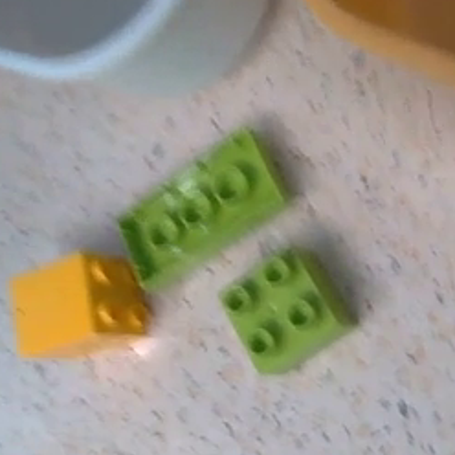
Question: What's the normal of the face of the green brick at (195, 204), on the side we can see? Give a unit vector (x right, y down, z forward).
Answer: [-0.50, -0.15, -0.85]

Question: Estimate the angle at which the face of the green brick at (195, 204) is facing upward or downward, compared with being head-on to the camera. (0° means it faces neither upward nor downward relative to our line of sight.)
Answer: Upward by 12 degrees.

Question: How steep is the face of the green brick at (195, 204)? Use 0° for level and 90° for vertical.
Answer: 1 degree.

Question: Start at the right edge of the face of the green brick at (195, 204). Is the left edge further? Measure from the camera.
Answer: Yes.

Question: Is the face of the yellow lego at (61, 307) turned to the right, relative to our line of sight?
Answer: No.

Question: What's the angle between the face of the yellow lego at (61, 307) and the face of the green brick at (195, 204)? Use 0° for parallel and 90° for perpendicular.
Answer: 0 degrees.

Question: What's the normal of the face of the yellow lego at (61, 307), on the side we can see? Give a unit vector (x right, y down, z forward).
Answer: [-0.50, -0.15, -0.85]

